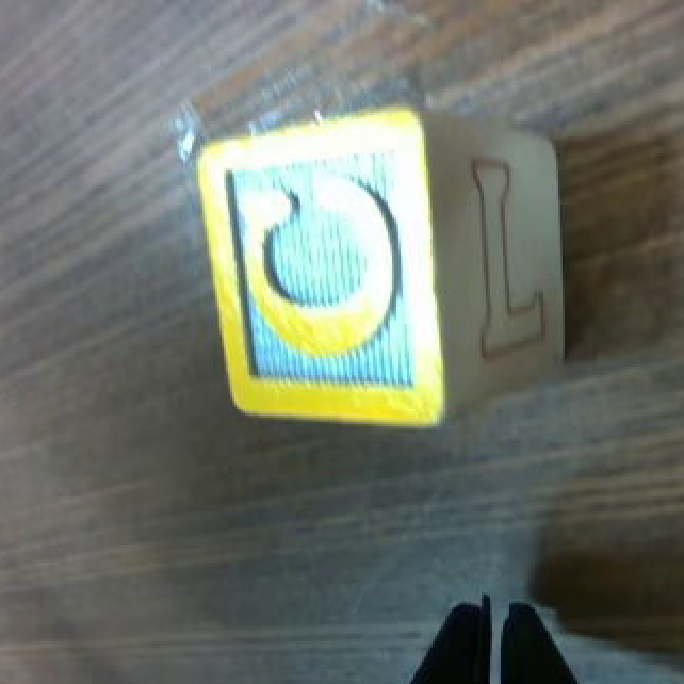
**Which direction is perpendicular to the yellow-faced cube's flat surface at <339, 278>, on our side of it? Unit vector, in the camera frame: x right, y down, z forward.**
(-0.64, 0.18, -0.75)

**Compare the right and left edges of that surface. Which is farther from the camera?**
Left.

